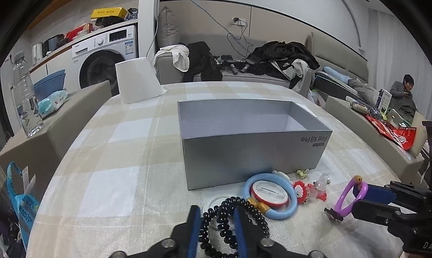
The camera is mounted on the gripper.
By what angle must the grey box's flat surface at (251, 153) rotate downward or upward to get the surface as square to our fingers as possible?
turn it upward by 28 degrees
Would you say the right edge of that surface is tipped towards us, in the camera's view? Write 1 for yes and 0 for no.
0
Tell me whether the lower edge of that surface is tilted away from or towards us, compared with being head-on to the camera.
away from us
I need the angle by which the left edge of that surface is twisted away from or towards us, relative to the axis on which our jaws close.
towards us by 14 degrees
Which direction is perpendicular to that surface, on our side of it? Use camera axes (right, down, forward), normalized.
x=0.24, y=0.47, z=-0.85
